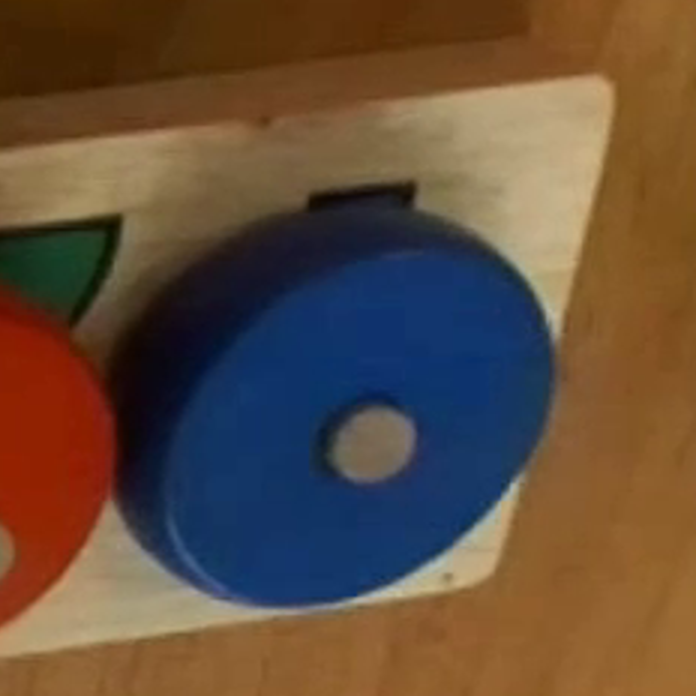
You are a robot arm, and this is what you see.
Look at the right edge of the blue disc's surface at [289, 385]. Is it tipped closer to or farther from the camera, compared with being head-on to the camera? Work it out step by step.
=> Normal (right, down, forward): x=0.51, y=0.43, z=-0.75
Result: farther from the camera
